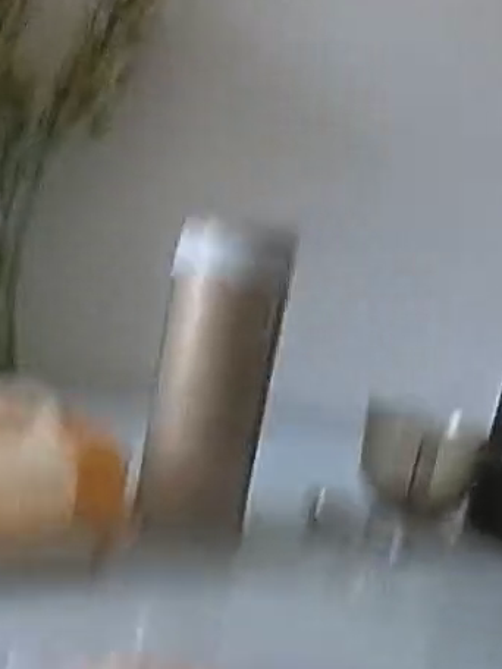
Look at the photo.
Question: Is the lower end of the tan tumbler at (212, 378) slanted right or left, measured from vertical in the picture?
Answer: left

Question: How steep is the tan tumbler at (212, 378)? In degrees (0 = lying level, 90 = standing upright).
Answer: 89°

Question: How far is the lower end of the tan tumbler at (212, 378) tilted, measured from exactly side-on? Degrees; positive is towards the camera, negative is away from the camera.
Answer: -8

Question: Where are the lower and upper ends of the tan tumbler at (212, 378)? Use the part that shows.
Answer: (185, 537) and (242, 222)

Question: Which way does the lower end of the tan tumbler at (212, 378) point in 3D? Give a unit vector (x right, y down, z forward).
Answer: x=-0.18, y=0.98, z=0.08

